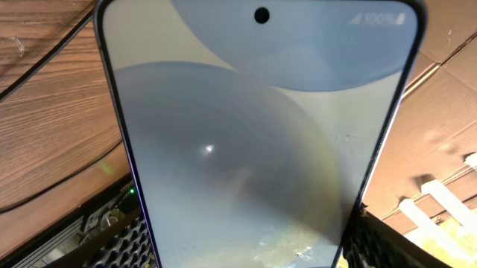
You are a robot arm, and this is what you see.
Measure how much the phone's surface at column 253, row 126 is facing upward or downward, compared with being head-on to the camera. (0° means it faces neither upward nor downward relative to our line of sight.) 26° down
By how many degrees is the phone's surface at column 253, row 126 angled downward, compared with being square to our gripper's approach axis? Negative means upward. 2
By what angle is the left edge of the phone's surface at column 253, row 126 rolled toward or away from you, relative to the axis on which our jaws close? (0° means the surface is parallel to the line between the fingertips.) 1° away
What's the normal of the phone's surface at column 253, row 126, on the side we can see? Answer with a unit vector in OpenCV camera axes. [-0.03, 0.47, -0.88]
